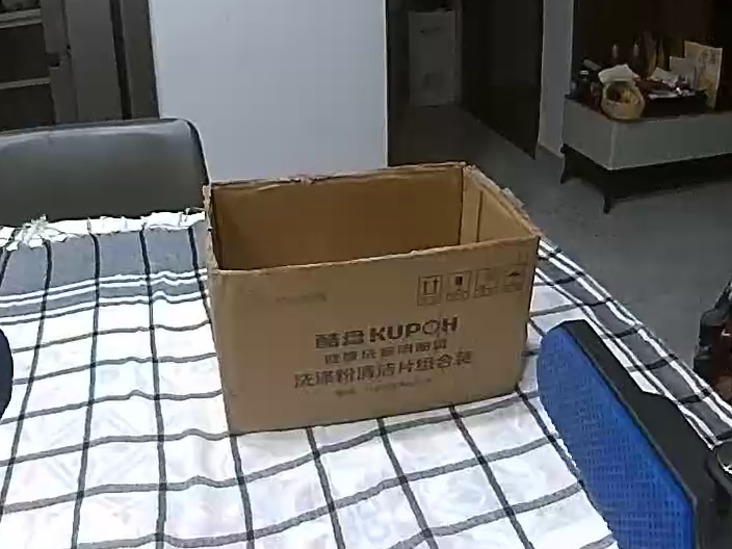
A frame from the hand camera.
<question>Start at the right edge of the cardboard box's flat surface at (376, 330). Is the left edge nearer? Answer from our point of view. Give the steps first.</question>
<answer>Normal (right, down, forward): (0.22, 0.53, -0.82)
Result: Yes.</answer>
